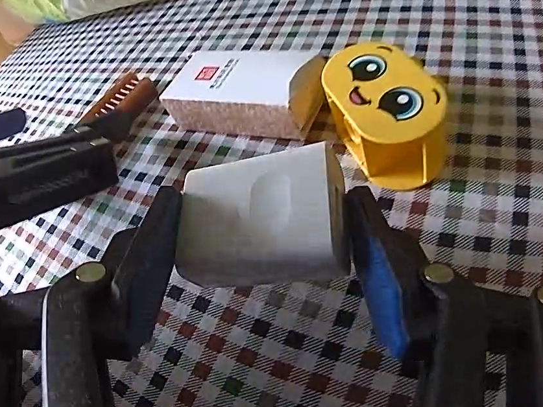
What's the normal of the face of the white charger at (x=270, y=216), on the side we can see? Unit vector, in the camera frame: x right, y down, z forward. x=-0.39, y=-0.33, z=-0.86
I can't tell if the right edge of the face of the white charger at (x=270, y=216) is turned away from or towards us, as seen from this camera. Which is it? Towards
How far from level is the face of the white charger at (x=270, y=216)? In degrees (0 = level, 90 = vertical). 11°
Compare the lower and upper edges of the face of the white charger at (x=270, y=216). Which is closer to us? Lower
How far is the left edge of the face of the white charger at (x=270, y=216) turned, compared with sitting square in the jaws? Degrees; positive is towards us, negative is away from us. -24
